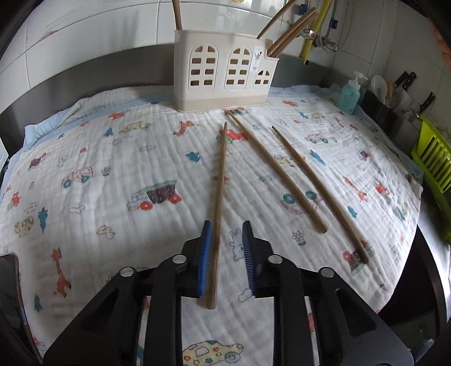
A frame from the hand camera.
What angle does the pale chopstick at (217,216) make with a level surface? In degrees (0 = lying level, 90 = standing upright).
0°
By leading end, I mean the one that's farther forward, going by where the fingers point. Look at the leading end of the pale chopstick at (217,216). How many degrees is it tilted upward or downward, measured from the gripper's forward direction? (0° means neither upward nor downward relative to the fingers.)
34° up
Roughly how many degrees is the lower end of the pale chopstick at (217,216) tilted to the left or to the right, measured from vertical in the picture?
5° left
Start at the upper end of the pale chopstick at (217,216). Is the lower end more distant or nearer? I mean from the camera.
Nearer
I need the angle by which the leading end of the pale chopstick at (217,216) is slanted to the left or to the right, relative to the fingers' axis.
3° right
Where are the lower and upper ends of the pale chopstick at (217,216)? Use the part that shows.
(210,309) and (226,122)
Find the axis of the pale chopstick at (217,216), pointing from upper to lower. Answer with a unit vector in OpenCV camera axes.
x=-0.05, y=0.76, z=-0.64
